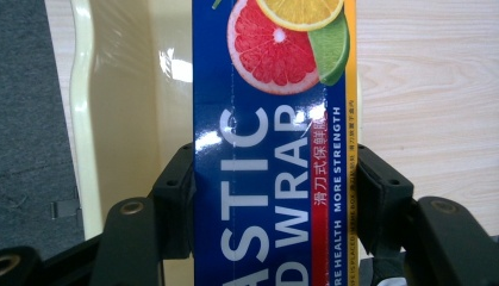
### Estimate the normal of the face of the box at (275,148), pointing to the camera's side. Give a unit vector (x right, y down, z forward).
x=0.04, y=-0.01, z=-1.00

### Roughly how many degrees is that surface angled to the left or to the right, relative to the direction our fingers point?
Right by 2 deg

